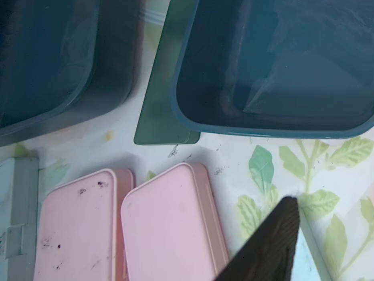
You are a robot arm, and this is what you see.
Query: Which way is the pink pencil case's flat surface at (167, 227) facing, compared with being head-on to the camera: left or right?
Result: Left
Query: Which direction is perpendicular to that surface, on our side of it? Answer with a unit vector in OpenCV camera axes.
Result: [-0.62, -0.12, -0.78]
